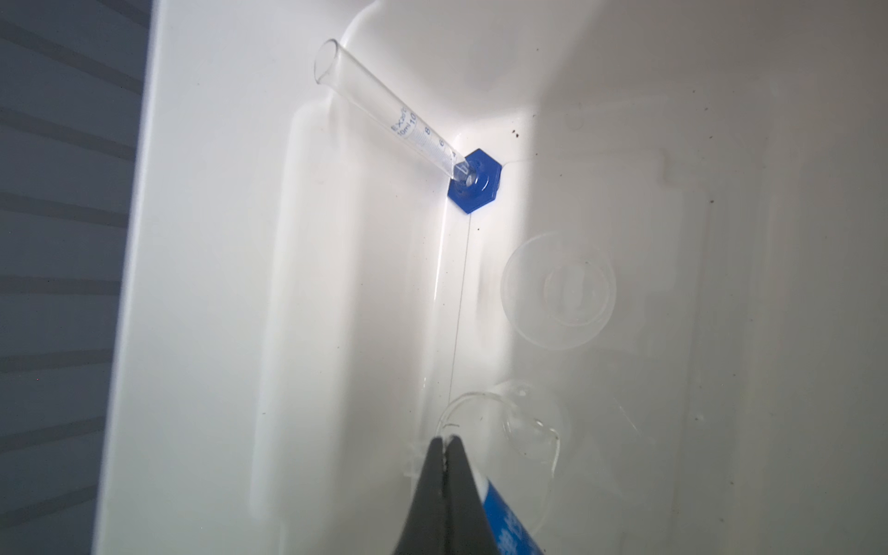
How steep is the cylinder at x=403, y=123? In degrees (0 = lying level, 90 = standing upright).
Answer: 88°
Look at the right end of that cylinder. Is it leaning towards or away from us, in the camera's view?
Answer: Away
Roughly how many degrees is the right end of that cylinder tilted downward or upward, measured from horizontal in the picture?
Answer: 39° down
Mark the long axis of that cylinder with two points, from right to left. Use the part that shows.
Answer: x=474, y=181 and x=317, y=53
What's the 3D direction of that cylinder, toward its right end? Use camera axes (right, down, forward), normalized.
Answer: (0.53, 0.10, 0.84)
